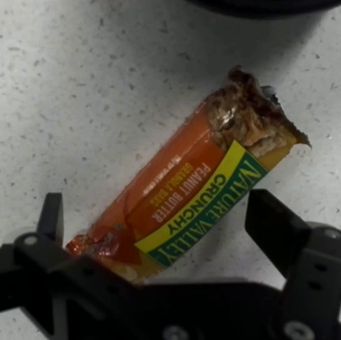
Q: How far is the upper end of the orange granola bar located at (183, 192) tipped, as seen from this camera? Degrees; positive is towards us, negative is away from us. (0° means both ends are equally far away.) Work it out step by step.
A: Ends: upper (279, 93); lower (96, 281)
Axis, lower to upper (right, down, forward): (0.68, -0.73, -0.05)
Result: 5
